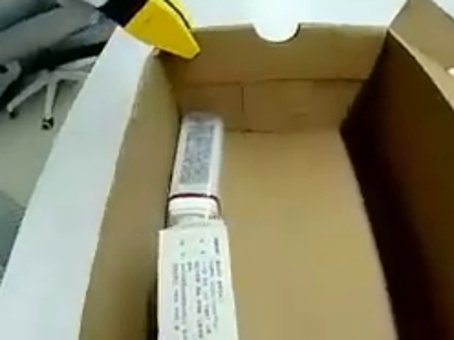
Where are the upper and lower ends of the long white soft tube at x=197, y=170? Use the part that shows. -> x=204, y=112 and x=191, y=228
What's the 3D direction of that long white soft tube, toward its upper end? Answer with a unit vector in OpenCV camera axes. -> x=0.03, y=-0.69, z=0.72
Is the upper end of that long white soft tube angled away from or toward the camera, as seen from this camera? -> Away.
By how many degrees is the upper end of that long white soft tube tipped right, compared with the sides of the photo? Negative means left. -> 6
